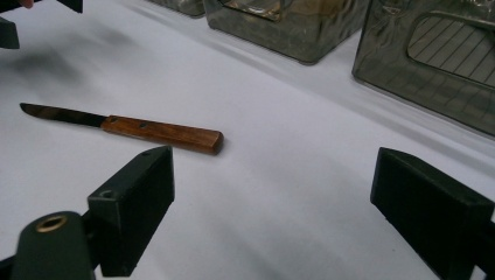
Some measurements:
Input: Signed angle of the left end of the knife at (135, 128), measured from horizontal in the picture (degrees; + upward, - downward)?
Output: 10
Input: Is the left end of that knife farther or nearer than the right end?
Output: Farther
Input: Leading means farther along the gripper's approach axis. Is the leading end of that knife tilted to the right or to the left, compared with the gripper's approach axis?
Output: To the left
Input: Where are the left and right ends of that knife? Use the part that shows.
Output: (19, 107) and (222, 144)
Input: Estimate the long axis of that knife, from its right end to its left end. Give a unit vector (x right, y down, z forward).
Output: x=-0.94, y=-0.16, z=0.31
